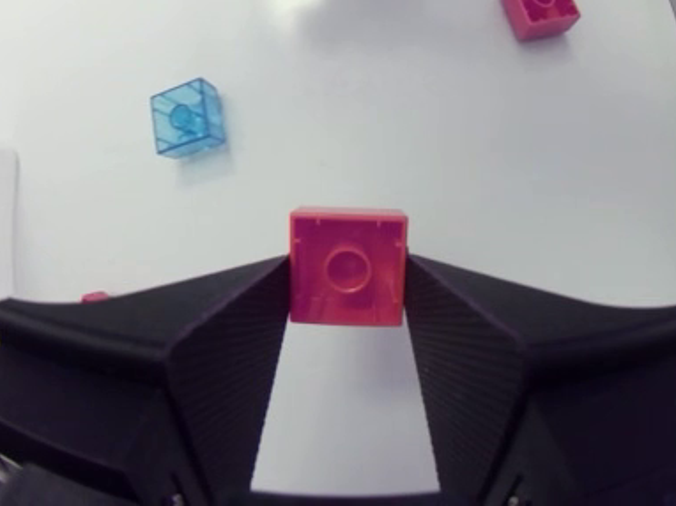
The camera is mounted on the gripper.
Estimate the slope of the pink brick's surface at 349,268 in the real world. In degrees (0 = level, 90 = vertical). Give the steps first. Normal (right, down, forward): x=-0.04, y=0.23, z=-0.97
Up: x=-0.14, y=0.10, z=-0.98
Result: 9°
